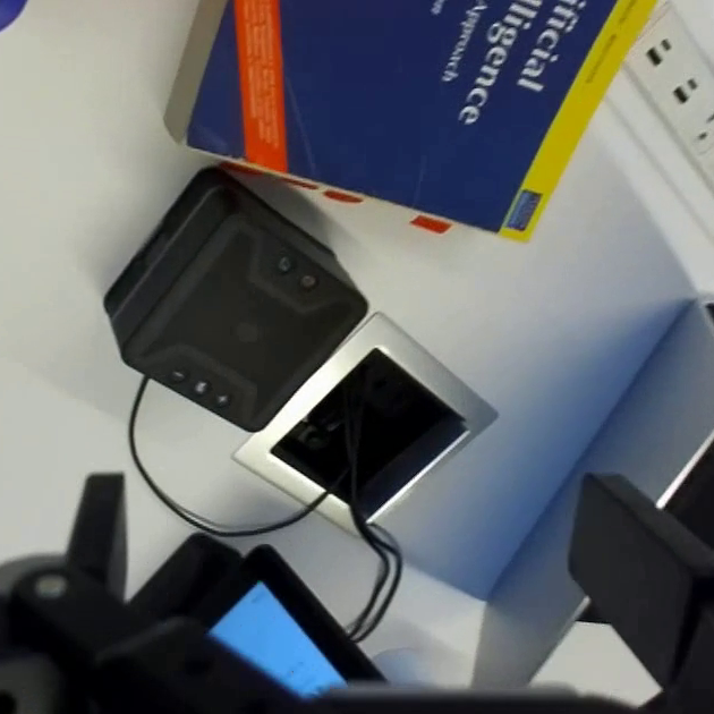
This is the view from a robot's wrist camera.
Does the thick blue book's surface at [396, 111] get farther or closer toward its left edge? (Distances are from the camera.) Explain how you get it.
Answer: Normal (right, down, forward): x=0.36, y=0.47, z=-0.81
Result: Closer
